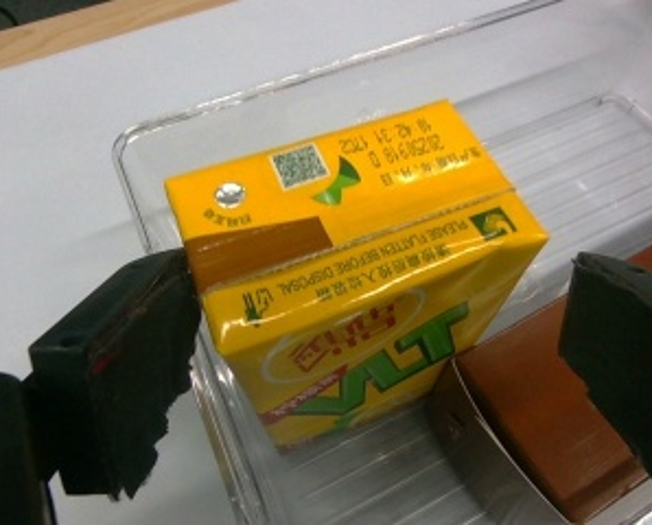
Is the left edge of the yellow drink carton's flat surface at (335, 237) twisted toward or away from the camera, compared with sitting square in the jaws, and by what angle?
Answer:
0 degrees
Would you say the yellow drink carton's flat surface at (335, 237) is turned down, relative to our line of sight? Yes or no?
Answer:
no
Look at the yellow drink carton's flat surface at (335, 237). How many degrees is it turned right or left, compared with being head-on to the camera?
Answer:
0 degrees
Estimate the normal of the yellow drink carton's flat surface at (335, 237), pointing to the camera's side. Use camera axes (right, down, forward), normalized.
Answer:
x=-0.02, y=-0.47, z=-0.88
